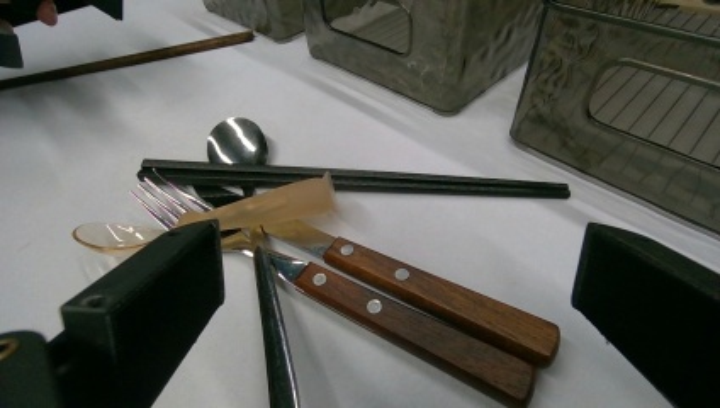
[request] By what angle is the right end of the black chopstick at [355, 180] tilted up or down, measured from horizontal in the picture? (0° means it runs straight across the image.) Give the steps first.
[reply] Ends: right [570, 191]; left [138, 169]
Result: down by 3°
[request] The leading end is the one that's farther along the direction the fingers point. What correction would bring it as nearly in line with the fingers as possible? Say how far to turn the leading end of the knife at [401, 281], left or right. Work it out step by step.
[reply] Ends: left [266, 219]; right [556, 351]
Axis, right to left (right, down, forward): x=-0.83, y=-0.31, z=0.47
Fingers: x=-0.01, y=-0.31, z=0.95
Result: turn it right by 57°
